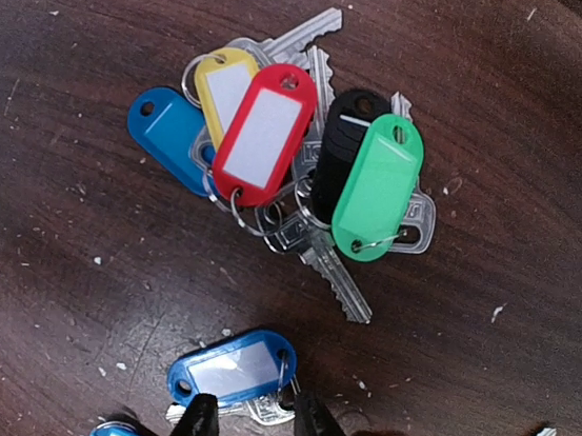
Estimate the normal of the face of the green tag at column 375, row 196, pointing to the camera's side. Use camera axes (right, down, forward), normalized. x=0.15, y=-0.07, z=-0.99
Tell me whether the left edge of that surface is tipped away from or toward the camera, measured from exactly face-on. toward
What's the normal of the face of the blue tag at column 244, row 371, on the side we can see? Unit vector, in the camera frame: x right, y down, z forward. x=-0.01, y=-0.02, z=-1.00
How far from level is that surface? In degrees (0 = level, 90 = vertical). 1 degree
